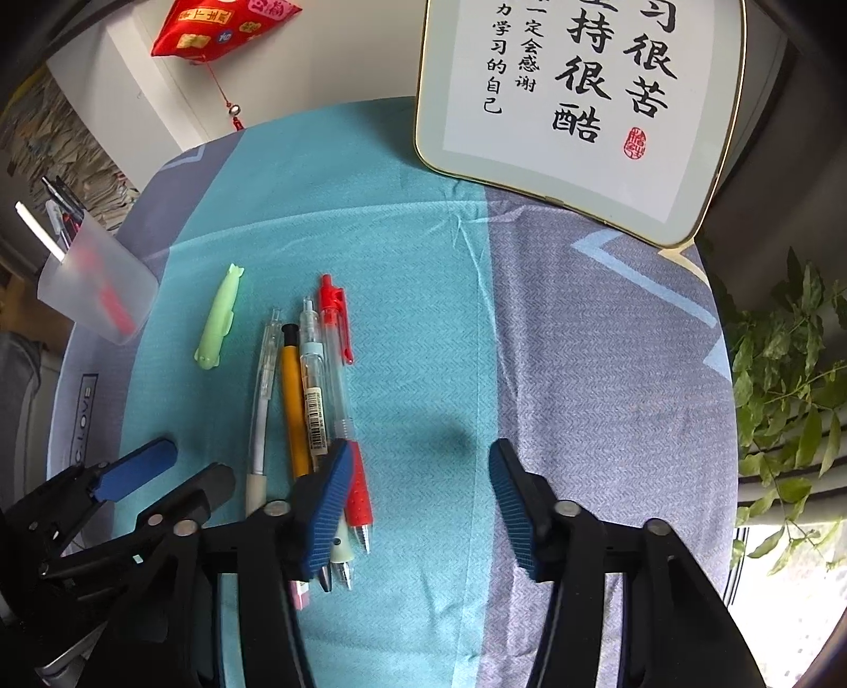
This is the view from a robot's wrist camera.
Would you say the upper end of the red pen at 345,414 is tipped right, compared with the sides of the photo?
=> no
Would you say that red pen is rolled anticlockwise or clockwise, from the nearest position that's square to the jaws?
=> anticlockwise
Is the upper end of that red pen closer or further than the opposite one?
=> further
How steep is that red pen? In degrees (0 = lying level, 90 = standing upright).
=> 1°
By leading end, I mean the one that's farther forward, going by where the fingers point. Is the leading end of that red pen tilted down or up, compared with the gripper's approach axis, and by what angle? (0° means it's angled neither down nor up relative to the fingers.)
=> up by 54°
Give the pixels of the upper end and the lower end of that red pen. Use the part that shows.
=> 330,274 and 370,552
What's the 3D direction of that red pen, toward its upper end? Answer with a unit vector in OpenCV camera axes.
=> [-0.21, -0.89, 0.40]
